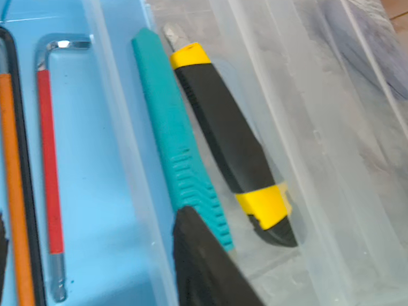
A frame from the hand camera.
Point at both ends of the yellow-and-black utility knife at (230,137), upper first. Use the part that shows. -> (185,46) and (285,250)
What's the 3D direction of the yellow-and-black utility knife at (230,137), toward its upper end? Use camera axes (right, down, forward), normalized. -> [-0.42, -0.90, -0.10]
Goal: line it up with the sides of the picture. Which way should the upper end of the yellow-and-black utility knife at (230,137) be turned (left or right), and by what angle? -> Turn it 26° right.
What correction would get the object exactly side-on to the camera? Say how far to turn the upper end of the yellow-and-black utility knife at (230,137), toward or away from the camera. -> Turn it 6° away from the camera.
